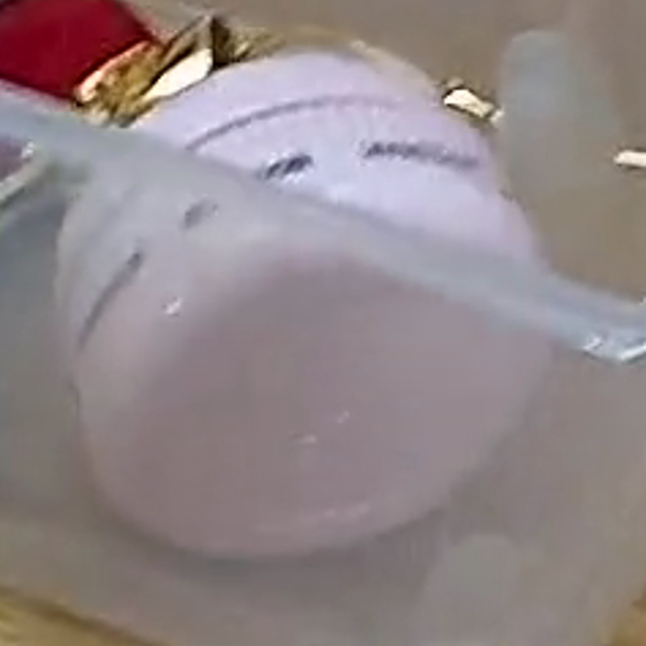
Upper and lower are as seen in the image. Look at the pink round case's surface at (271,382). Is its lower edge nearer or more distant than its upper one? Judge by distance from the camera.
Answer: More distant.
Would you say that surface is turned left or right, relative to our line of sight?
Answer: Left.
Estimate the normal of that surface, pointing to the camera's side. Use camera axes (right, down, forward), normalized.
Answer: (-0.22, 0.67, -0.71)
